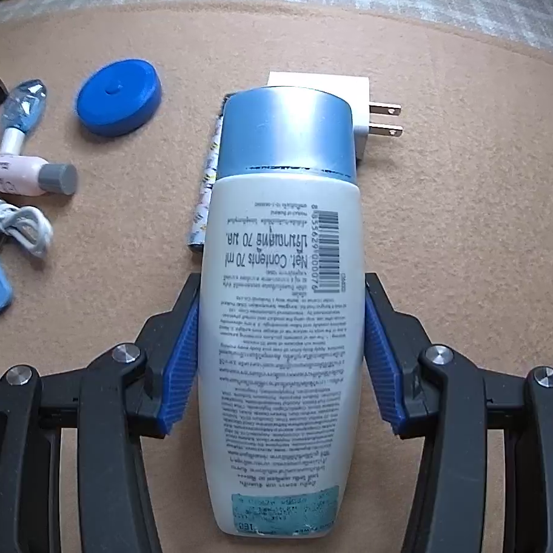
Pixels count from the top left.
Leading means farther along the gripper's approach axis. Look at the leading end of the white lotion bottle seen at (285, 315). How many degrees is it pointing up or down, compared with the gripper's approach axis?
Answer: 58° up
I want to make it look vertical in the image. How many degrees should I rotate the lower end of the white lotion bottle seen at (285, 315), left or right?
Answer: turn it 2° right
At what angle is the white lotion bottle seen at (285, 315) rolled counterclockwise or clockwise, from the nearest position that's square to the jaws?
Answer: 2° clockwise
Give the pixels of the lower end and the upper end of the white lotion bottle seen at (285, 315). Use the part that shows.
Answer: (278, 538) and (291, 86)
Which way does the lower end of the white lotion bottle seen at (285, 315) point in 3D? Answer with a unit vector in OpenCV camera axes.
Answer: x=-0.03, y=1.00, z=-0.06
